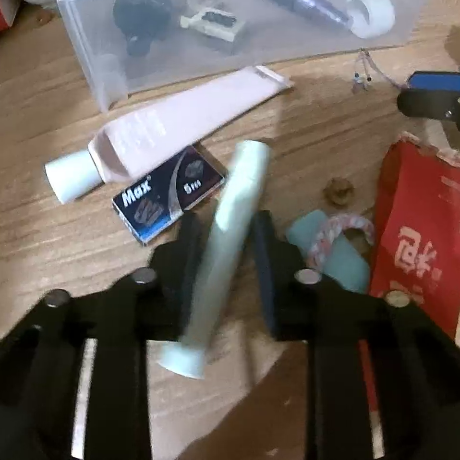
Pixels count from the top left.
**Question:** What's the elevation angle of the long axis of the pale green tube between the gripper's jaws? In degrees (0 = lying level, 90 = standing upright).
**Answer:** 5°.

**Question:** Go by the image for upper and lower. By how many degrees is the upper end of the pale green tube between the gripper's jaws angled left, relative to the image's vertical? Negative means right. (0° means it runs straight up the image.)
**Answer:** -17

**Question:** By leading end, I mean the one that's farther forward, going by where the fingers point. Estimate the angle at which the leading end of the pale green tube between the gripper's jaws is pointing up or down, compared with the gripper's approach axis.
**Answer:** Up by 46°.

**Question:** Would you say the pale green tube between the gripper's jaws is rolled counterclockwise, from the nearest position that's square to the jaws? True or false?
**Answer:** False.

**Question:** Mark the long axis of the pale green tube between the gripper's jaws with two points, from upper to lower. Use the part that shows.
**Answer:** [255, 140] and [185, 376]

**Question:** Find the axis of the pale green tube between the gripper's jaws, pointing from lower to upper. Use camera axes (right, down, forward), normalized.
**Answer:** (0.27, -0.94, 0.21)

